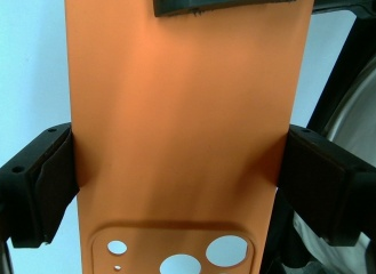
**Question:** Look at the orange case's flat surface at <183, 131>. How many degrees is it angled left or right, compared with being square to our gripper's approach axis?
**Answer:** 0 degrees.

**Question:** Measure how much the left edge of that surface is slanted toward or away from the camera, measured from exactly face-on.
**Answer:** Toward by 5 degrees.

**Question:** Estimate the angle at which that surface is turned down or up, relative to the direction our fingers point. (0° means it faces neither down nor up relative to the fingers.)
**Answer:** 0 degrees.

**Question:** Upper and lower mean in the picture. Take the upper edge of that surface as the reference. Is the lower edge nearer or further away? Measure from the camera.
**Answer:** Further away.

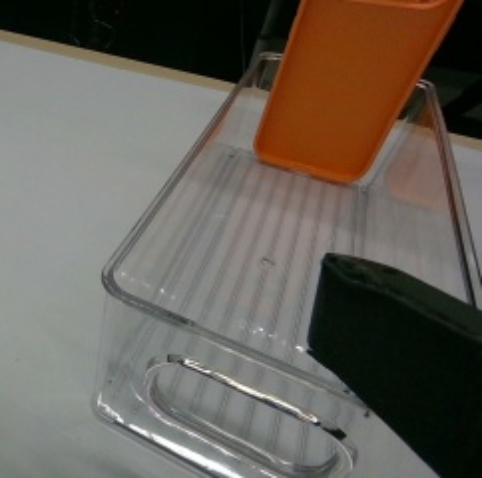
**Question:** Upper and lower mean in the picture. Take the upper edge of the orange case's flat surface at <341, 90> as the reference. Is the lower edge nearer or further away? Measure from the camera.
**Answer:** Further away.

